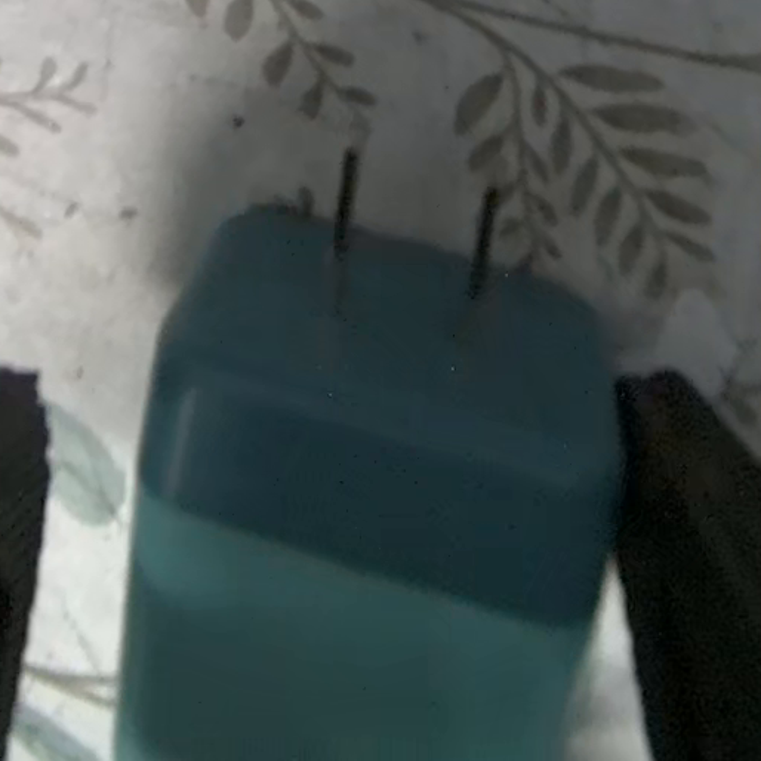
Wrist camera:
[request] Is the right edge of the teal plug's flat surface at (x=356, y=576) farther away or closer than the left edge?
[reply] closer
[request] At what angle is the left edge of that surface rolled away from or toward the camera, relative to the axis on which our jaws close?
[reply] away from the camera by 8°
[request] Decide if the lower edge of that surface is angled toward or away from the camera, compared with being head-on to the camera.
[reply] away from the camera
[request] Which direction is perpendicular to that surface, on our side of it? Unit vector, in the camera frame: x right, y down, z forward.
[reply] [-0.12, 0.52, -0.84]
